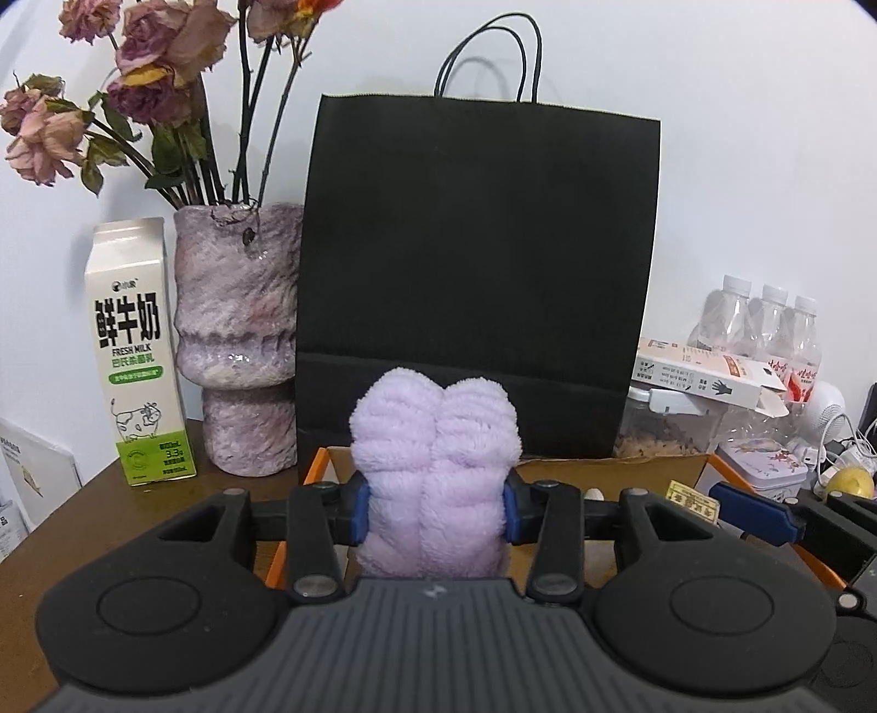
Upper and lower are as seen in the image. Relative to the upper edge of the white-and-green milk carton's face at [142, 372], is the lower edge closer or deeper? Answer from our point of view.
Deeper

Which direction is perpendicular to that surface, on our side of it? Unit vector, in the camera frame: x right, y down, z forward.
x=0.55, y=0.27, z=-0.79

